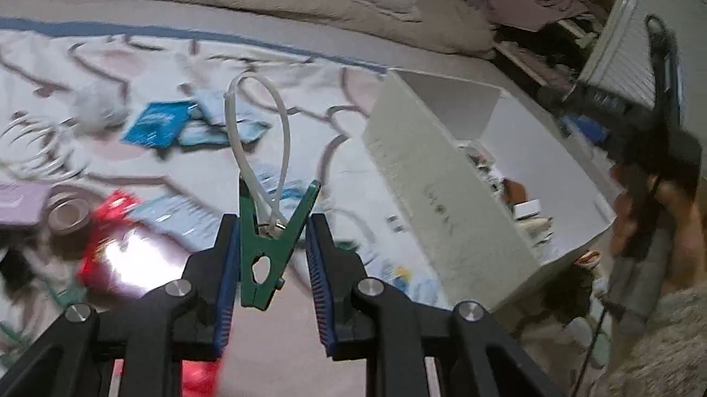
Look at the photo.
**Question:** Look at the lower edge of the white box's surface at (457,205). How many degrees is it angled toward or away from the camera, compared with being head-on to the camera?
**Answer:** 7 degrees away

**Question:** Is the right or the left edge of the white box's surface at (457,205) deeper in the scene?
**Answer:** left

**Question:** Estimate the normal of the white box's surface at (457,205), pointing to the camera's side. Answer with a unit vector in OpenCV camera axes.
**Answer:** (-0.87, 0.05, -0.49)

